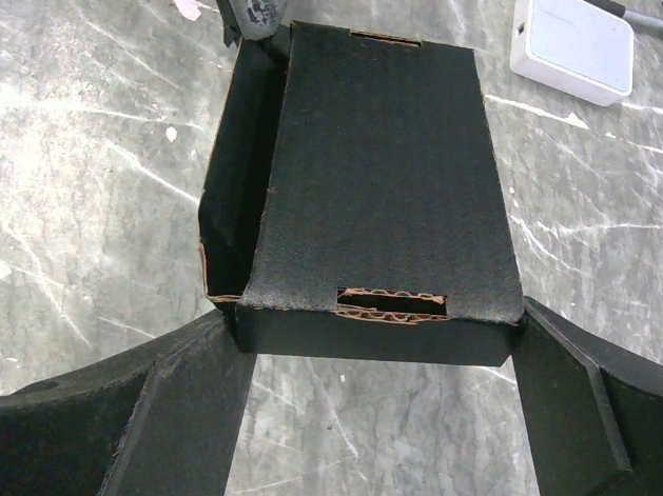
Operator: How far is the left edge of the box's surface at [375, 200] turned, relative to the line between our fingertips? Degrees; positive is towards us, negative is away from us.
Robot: 11
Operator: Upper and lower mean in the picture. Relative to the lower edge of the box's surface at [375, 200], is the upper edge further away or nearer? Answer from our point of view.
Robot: Further away
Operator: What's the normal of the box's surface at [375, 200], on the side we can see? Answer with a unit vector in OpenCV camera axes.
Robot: [0.06, -0.57, -0.82]
